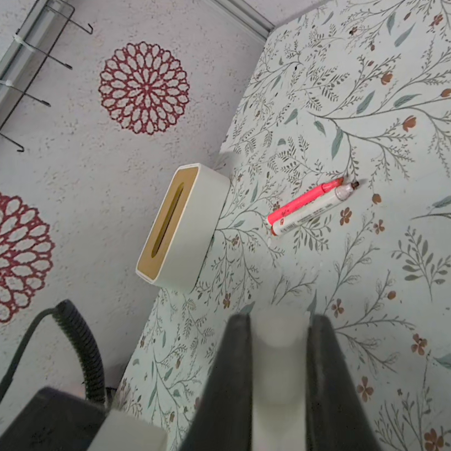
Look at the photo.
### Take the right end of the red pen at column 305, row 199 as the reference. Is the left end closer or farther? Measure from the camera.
Farther

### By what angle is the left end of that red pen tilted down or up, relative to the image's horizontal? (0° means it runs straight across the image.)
Down by 29°

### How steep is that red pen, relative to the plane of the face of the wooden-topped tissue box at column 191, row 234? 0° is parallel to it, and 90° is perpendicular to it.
66°

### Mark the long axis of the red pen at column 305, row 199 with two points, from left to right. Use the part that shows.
column 267, row 220 and column 343, row 178

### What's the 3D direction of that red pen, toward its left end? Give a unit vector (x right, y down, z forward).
x=-0.55, y=0.30, z=0.78

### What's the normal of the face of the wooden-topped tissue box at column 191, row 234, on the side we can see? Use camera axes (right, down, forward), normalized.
x=0.43, y=0.08, z=-0.90

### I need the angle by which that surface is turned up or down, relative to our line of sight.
Down by 6°

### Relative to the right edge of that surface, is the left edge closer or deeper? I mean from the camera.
Closer

